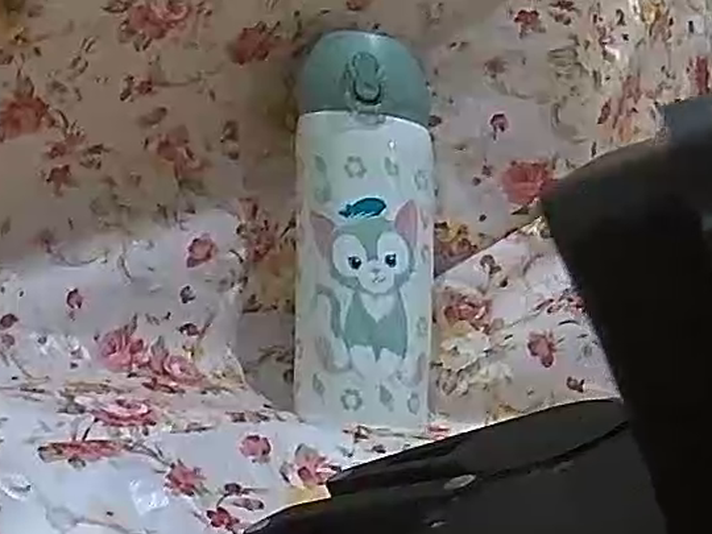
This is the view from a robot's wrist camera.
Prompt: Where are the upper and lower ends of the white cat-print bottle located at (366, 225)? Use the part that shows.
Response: (360, 29) and (358, 426)

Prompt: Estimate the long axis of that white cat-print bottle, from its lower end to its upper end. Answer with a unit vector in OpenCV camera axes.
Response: x=0.07, y=-0.99, z=0.07

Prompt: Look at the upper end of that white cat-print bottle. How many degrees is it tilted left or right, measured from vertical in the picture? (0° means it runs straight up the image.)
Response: 0 deg

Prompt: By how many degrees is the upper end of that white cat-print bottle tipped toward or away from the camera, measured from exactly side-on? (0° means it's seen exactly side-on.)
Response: away from the camera by 7 deg

